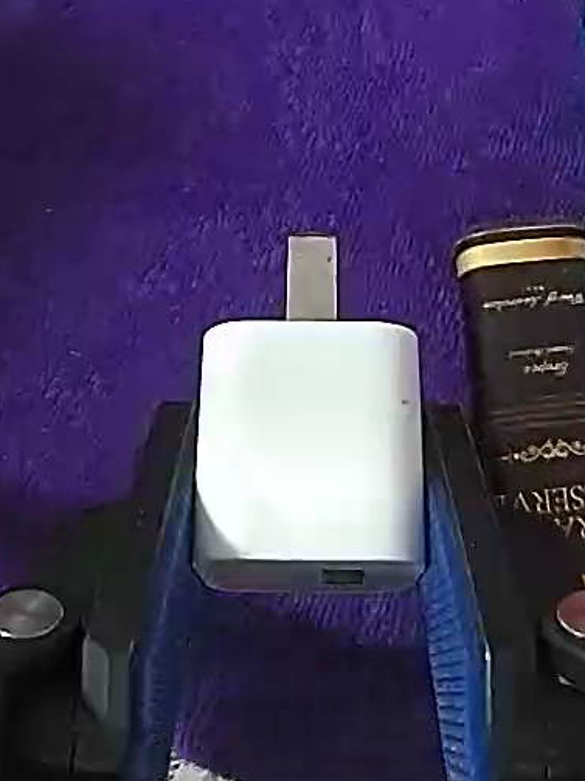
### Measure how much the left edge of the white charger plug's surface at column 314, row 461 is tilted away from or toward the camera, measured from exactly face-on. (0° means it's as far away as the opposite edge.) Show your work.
Normal (right, down, forward): (-0.03, -0.34, -0.94)
Result: 1 degree away from the camera

